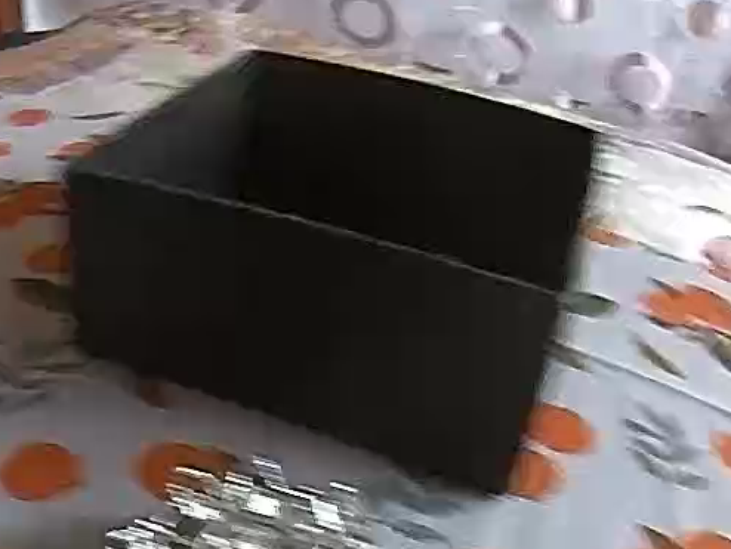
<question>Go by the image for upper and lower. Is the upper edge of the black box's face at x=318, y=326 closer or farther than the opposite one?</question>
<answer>closer</answer>
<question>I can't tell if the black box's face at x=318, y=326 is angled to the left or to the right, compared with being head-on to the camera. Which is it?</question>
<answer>left</answer>
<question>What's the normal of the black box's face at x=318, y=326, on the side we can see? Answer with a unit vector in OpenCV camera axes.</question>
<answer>(-0.31, 0.44, -0.85)</answer>
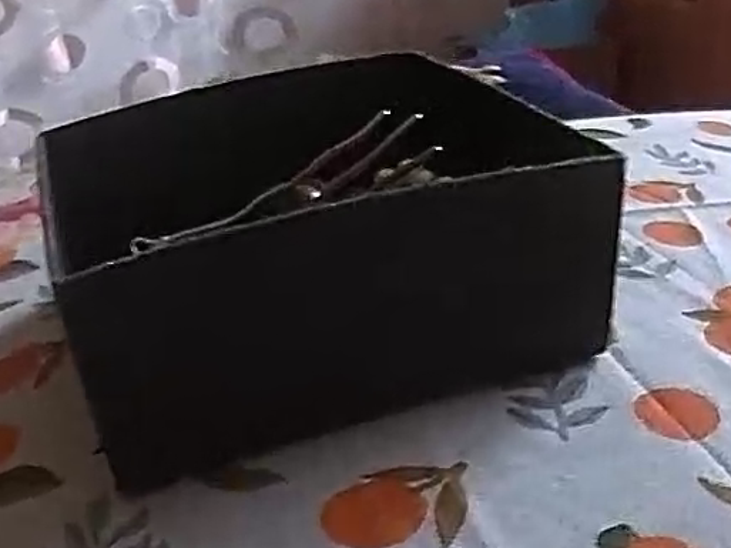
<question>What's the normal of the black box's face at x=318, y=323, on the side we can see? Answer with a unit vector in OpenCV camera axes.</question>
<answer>(0.34, 0.42, -0.84)</answer>
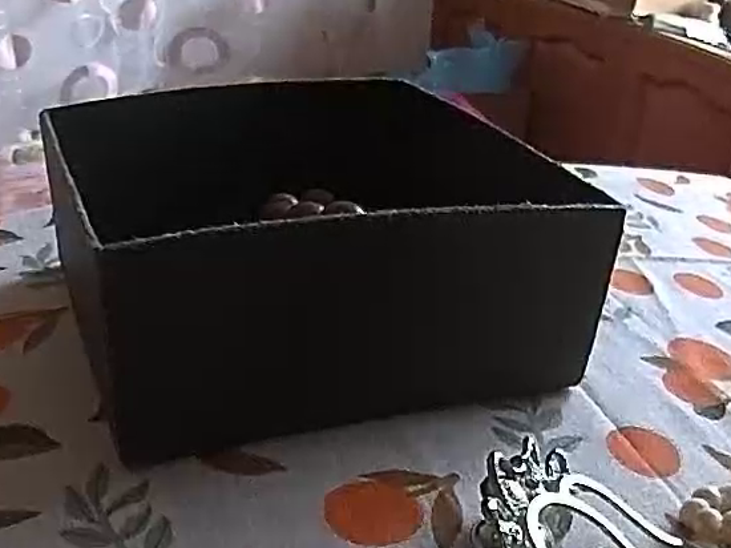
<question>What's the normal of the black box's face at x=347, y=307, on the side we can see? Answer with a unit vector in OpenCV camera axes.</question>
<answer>(0.38, 0.45, -0.81)</answer>
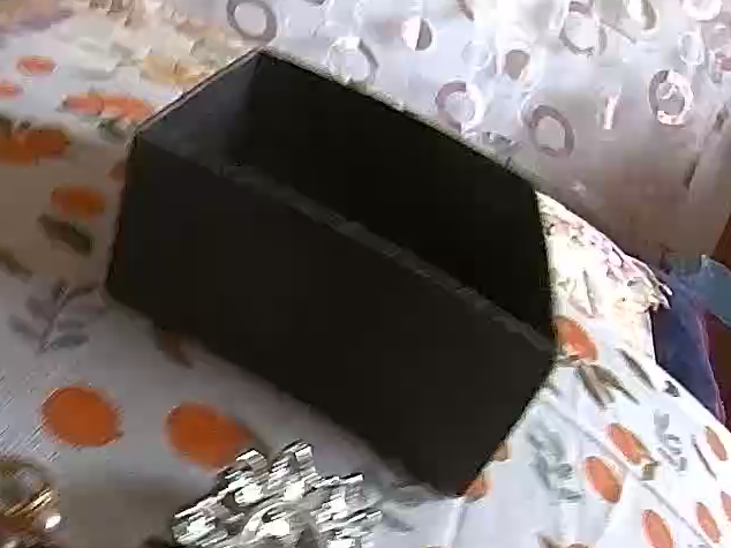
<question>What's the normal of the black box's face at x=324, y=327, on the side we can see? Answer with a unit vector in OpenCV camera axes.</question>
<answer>(-0.20, 0.44, -0.87)</answer>
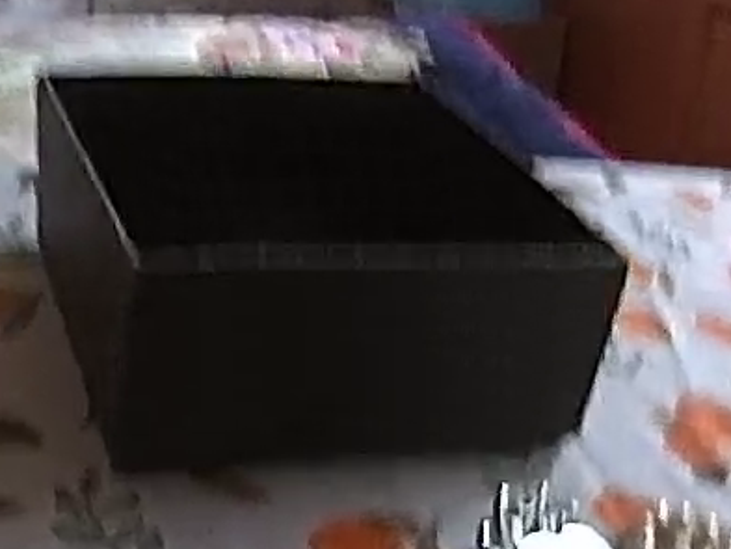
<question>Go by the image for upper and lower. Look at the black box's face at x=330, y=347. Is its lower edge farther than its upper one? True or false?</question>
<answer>true</answer>
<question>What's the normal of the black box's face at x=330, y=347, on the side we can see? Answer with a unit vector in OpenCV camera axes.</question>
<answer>(0.36, 0.49, -0.79)</answer>
